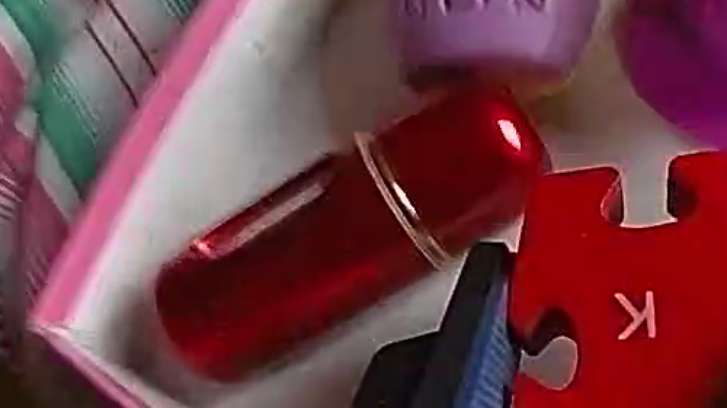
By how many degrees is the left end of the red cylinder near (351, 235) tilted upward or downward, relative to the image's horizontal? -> down by 31 degrees
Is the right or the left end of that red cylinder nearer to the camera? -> right
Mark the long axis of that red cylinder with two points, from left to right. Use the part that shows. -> (170, 345) and (532, 124)
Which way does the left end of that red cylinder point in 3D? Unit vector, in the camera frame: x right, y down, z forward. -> x=-0.83, y=0.51, z=0.20
